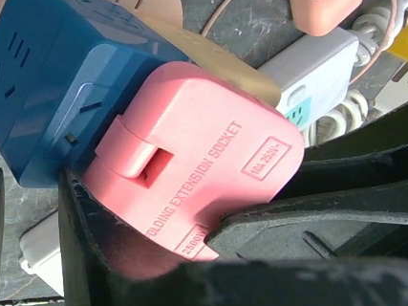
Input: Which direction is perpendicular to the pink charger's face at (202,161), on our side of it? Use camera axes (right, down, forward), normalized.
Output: x=0.37, y=0.45, z=-0.81
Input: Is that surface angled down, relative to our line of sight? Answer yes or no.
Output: Yes.
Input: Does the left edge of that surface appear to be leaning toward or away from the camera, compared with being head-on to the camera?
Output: Toward the camera.
